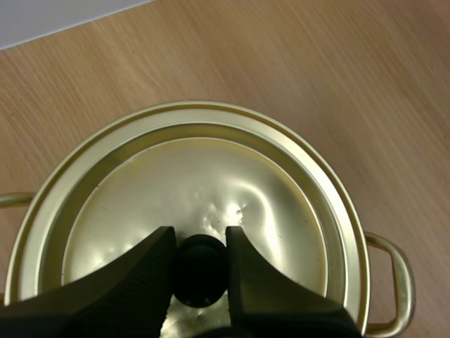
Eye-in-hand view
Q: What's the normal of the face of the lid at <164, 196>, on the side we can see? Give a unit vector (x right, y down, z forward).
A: (0.14, -0.22, -0.97)
